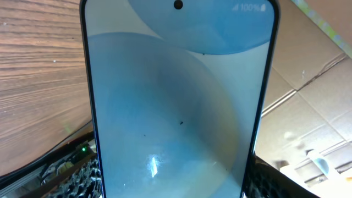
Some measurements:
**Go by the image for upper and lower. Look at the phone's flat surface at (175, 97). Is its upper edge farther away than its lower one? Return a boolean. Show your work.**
Normal (right, down, forward): x=-0.04, y=0.30, z=-0.95
Result: false

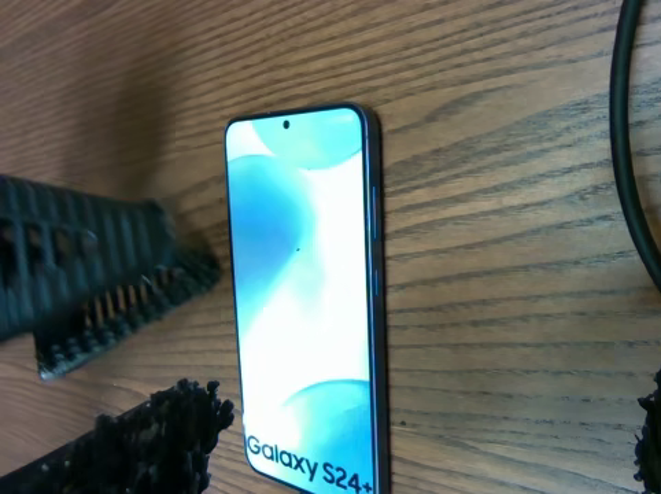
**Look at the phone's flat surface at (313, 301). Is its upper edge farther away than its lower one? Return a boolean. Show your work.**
Normal (right, down, forward): x=-0.66, y=0.11, z=-0.75
Result: false

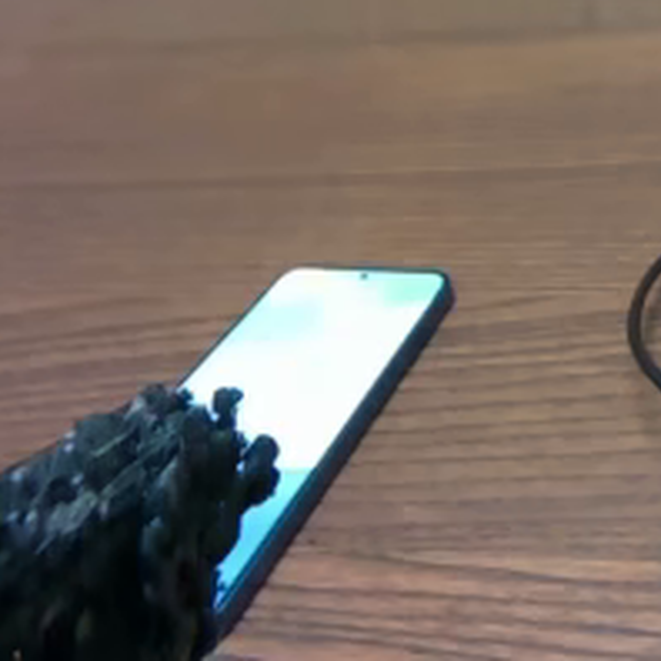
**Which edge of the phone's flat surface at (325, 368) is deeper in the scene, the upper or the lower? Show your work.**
Normal (right, down, forward): x=-0.29, y=-0.78, z=-0.55
Result: the upper edge

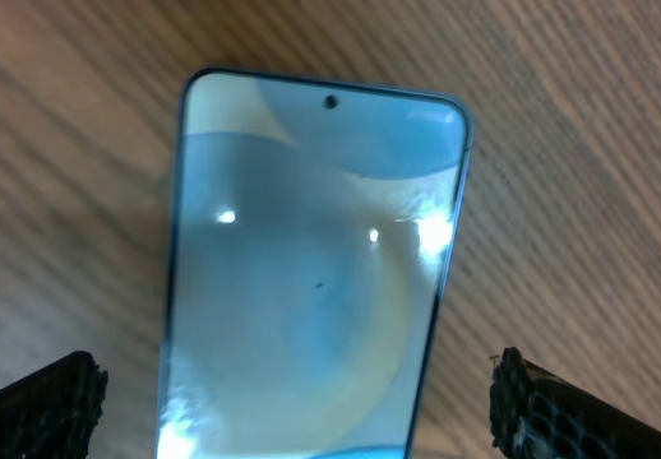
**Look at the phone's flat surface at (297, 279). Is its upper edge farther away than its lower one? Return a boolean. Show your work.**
Normal (right, down, forward): x=0.11, y=0.18, z=-0.98
Result: false

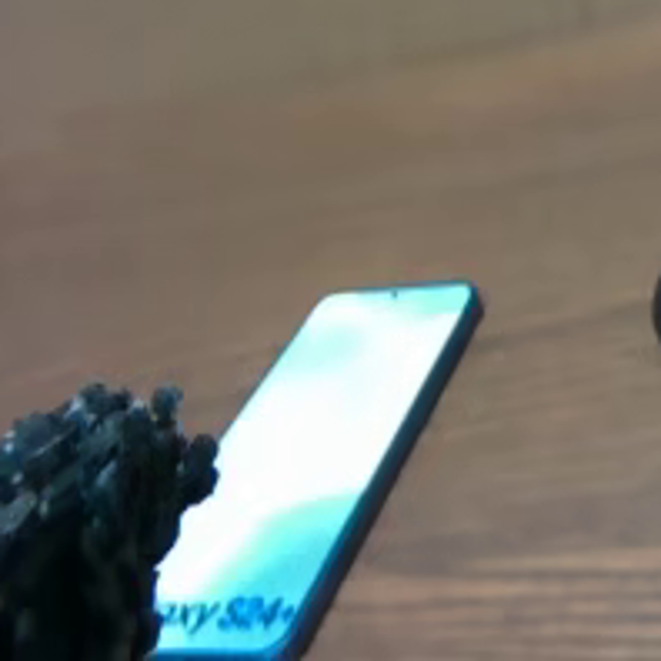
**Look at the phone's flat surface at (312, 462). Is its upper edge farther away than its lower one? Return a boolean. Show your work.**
Normal (right, down, forward): x=-0.41, y=-0.75, z=-0.51
Result: true

